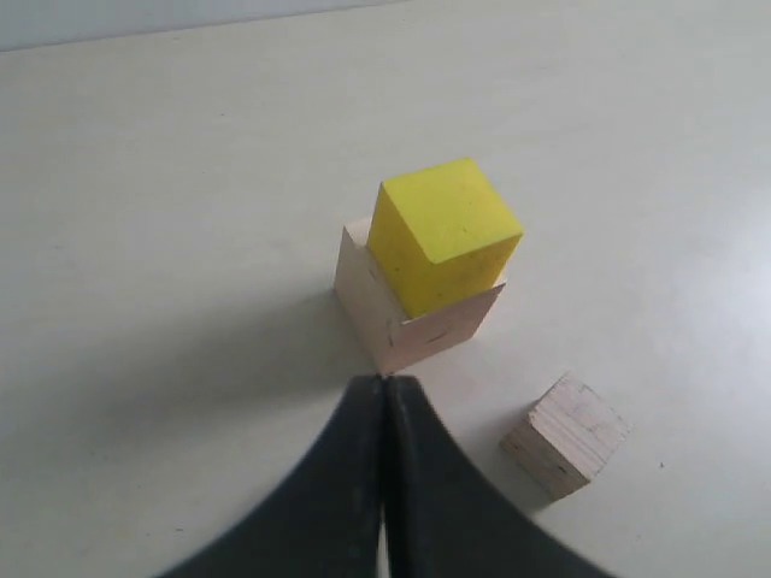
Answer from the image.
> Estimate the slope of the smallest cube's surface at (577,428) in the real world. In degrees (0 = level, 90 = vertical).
1 deg
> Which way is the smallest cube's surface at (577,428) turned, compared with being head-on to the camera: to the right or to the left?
to the right
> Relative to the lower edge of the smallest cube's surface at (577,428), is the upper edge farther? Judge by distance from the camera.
yes
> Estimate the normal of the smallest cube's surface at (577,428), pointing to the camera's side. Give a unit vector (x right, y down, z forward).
(0.13, -0.52, -0.84)
